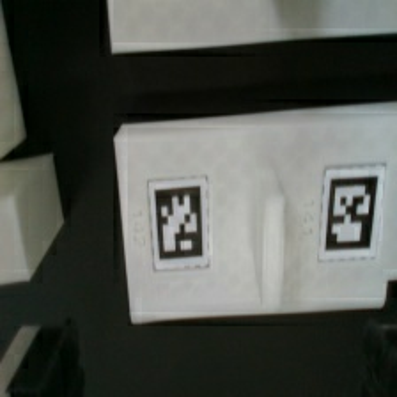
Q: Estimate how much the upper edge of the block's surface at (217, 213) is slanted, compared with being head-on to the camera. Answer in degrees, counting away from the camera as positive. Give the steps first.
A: Normal (right, down, forward): (-0.02, 0.37, -0.93)
Result: -23
